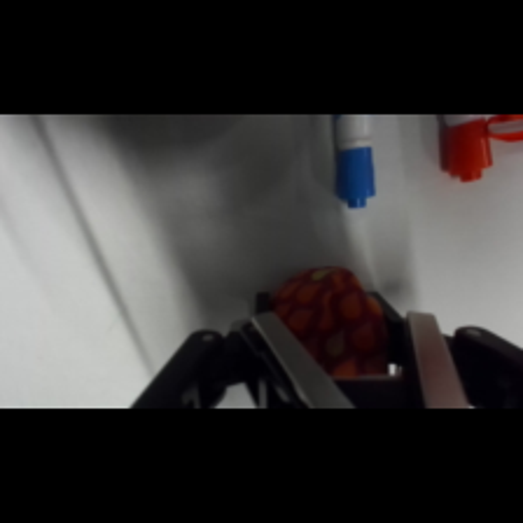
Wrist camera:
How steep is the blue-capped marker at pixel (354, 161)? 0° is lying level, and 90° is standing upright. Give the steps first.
Ends: lower (358, 207); upper (350, 111)
Axis, upper to lower (right, down, forward): x=0.17, y=0.95, z=0.25
Up: x=0.02, y=0.24, z=-0.97
Result: 1°

